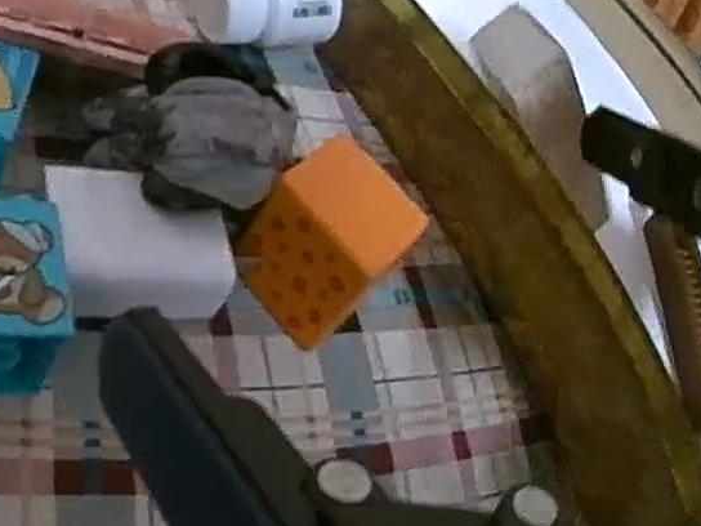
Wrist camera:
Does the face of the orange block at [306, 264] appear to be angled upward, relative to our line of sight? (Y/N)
N
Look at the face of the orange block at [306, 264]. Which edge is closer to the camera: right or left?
Right.
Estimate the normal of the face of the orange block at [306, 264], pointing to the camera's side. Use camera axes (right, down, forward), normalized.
(-0.47, 0.44, -0.76)
